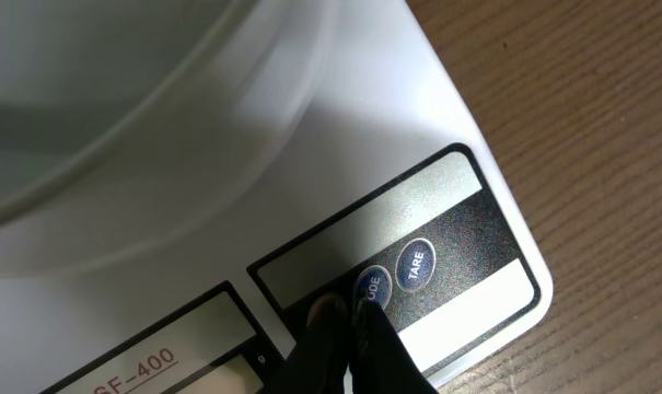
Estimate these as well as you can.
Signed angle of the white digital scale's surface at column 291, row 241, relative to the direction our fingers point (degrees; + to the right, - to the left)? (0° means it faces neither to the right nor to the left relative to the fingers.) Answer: 7
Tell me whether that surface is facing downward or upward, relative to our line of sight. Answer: Down
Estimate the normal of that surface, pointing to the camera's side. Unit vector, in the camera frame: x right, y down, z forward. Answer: (0.06, 0.10, -0.99)
